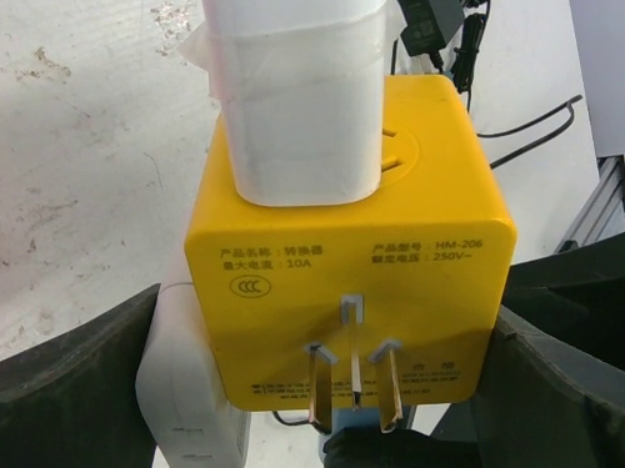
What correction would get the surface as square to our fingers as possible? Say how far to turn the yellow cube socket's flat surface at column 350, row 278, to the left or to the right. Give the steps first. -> Normal (right, down, forward): x=0.03, y=0.62, z=-0.79
Fingers: x=0.04, y=-0.77, z=0.64
Result: Turn it 5 degrees left
